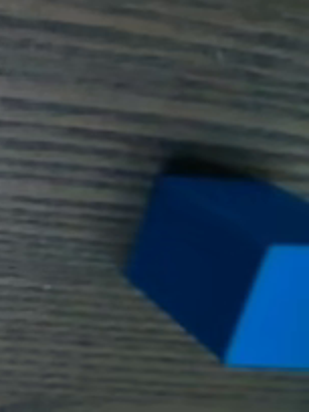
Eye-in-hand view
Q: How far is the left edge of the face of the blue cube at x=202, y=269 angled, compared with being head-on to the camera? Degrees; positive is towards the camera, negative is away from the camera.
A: -46
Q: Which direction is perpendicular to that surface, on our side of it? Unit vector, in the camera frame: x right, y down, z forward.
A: [-0.75, -0.02, -0.67]
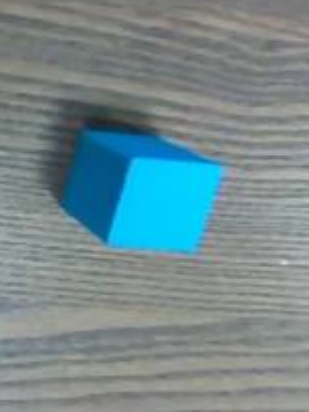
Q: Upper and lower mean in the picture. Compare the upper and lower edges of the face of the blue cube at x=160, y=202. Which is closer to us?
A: The upper edge
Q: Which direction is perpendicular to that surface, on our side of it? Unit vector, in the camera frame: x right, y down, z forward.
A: [0.53, 0.34, -0.78]
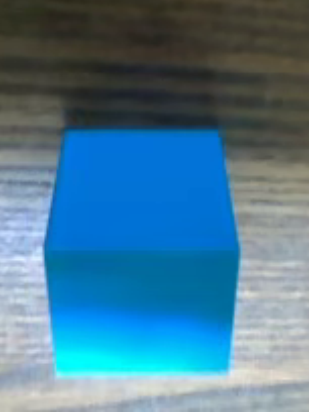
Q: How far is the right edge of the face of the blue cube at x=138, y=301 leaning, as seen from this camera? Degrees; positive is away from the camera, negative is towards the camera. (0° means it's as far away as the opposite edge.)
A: -1
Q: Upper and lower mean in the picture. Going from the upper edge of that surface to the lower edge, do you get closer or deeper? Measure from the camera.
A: Deeper
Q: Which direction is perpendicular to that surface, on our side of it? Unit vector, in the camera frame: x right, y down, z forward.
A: [0.00, 0.65, -0.76]
